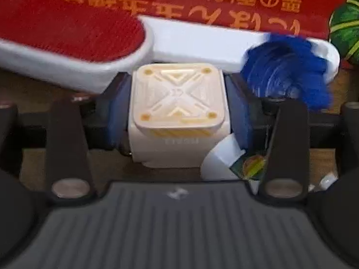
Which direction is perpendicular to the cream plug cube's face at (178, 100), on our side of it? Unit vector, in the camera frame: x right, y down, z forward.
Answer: [-0.03, -0.65, -0.76]
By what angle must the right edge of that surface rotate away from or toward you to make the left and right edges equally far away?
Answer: turn it away from me by 3 deg
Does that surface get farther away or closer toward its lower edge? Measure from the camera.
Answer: closer
